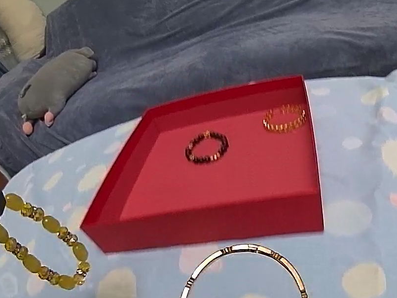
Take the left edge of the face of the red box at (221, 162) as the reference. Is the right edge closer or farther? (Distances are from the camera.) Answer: Closer.
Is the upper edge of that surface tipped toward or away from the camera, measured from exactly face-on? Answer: Away.
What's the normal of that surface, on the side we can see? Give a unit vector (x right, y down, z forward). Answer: x=-0.36, y=-0.78, z=-0.51
